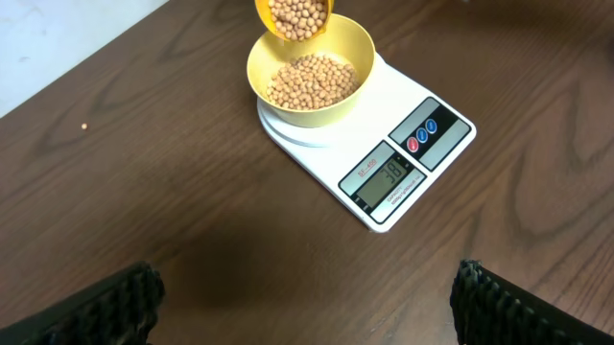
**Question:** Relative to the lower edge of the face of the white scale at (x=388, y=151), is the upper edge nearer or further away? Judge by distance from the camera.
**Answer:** further away

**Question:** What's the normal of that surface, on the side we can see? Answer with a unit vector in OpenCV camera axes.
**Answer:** (-0.04, -0.37, -0.93)

